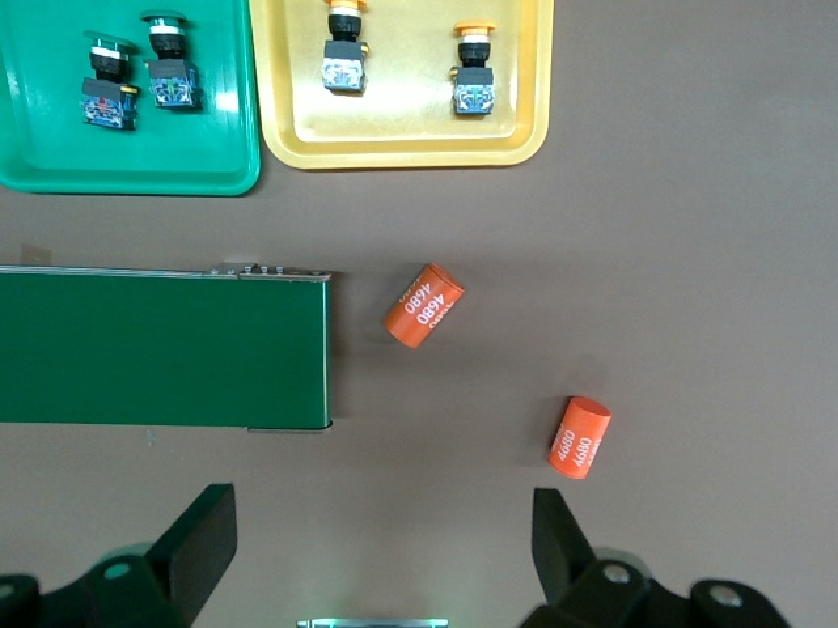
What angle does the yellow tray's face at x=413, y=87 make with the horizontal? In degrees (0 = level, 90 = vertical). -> 1 deg
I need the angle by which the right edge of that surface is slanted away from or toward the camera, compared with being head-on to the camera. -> away by 1 deg
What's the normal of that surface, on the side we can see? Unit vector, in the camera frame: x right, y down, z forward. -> (0.02, 0.27, -0.96)
